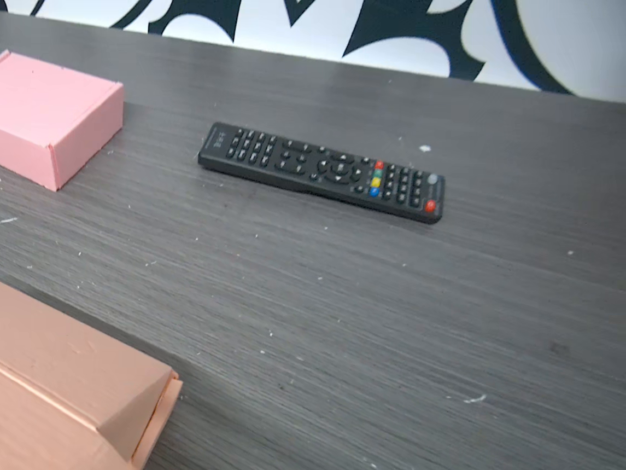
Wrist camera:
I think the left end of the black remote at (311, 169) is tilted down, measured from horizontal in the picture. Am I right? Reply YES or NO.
NO

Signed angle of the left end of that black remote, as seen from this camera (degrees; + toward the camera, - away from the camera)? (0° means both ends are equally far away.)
6

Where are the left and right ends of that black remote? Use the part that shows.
(202, 142) and (449, 204)

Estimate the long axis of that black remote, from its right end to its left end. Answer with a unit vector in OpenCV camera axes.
(-0.92, -0.35, -0.15)

